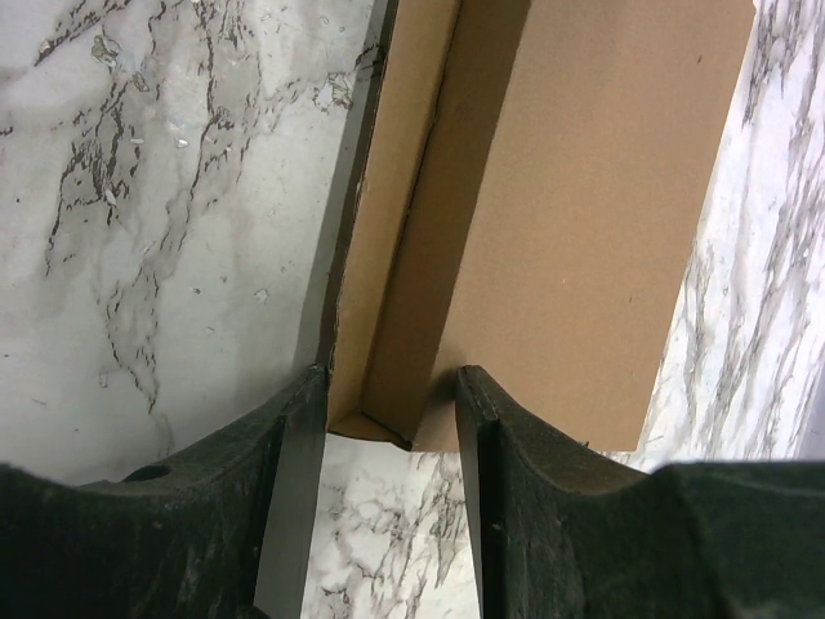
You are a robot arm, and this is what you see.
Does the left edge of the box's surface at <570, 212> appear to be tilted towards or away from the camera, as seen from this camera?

towards

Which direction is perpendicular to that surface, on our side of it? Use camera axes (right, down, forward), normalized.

(0.58, 0.19, -0.79)

